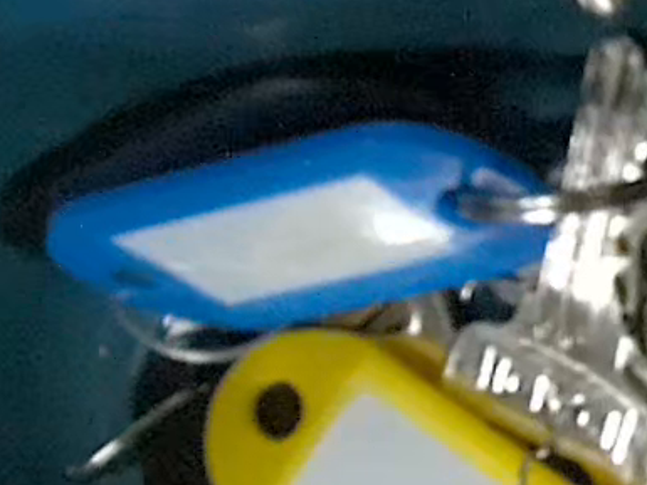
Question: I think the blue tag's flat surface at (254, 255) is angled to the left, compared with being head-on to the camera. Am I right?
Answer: yes

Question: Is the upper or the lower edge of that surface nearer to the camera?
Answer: upper

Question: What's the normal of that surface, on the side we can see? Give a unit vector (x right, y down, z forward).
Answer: (-0.40, 0.56, -0.73)

